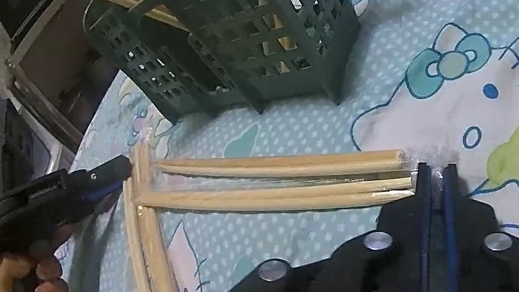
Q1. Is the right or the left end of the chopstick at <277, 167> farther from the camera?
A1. the left end

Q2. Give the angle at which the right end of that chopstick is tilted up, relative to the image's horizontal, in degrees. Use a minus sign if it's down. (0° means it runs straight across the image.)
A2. 1

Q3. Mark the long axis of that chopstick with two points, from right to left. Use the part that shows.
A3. <404, 160> and <154, 166>

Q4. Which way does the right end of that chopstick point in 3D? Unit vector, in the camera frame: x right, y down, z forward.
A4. (0.72, -0.06, -0.69)

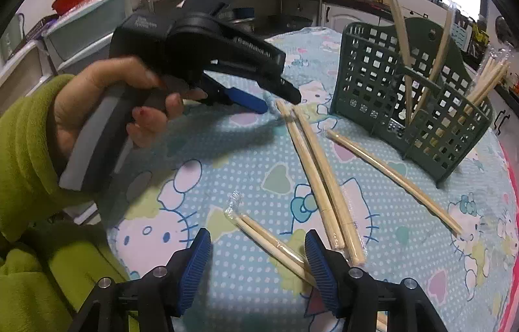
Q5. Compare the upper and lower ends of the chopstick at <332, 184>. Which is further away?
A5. the upper end

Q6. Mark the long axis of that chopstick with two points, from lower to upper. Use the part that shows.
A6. <360, 264> and <295, 106>

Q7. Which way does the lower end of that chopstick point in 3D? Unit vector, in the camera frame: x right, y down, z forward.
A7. (0.14, 0.75, -0.65)

